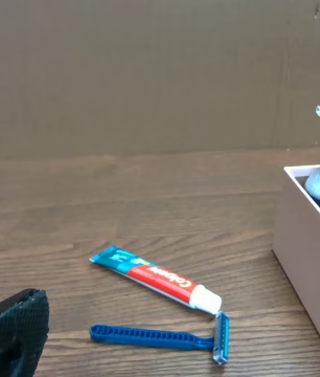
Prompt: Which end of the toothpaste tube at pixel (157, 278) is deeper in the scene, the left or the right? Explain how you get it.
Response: Ends: right (220, 307); left (95, 249)
Axis, left to right (right, down, forward): (0.77, 0.23, -0.60)
Result: Left.

